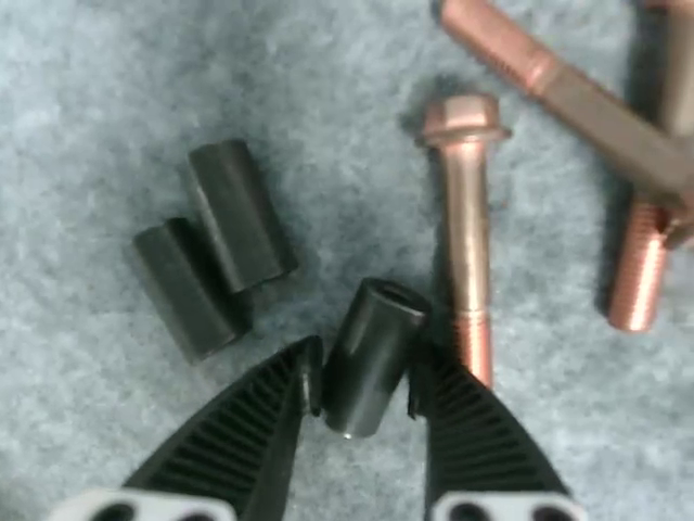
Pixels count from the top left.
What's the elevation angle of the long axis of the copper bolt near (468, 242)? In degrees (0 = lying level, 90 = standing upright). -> 6°.
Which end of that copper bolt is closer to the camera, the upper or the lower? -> The upper end.
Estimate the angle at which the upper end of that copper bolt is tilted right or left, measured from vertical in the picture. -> 3° left.
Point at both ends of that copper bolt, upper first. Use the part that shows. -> (462, 94) and (474, 386)
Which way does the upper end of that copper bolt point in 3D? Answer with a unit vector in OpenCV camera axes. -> (-0.10, -0.97, -0.22)
